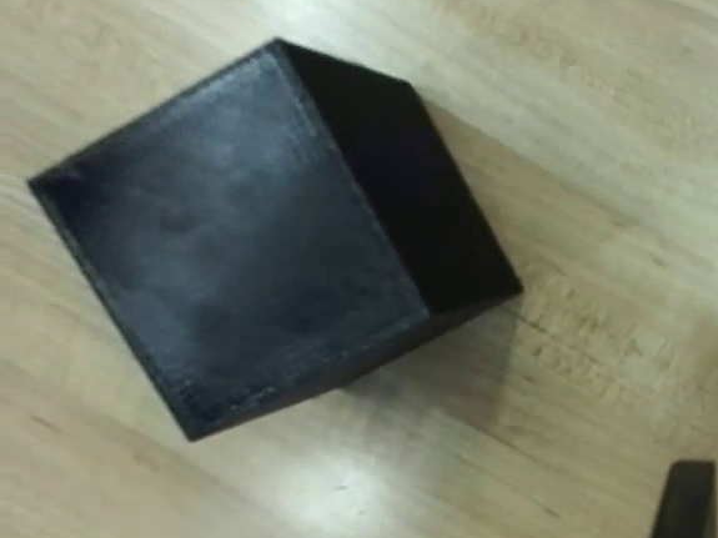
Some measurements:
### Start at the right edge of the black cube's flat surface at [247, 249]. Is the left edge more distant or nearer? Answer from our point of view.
more distant

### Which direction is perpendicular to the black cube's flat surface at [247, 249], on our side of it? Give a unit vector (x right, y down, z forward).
[-0.44, 0.08, -0.90]

